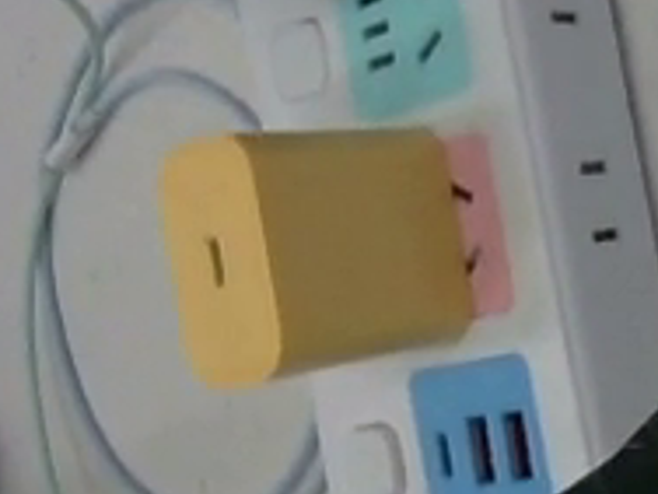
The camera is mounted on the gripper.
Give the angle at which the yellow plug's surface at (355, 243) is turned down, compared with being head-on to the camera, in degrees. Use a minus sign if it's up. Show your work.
Normal (right, down, forward): [0.58, -0.15, -0.80]
Result: -11
